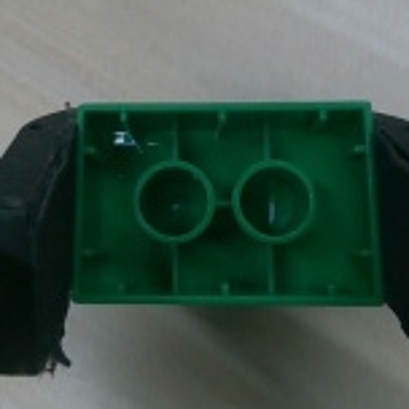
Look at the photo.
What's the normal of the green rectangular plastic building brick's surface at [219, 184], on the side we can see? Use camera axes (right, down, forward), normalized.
x=0.00, y=-0.10, z=-0.99

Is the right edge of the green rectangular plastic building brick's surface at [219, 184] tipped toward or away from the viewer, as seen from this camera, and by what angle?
2° away.

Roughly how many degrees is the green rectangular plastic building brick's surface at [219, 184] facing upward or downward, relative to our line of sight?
8° up.

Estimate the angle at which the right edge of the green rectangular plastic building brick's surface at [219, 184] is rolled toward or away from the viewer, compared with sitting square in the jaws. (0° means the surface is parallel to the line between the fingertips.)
4° toward.

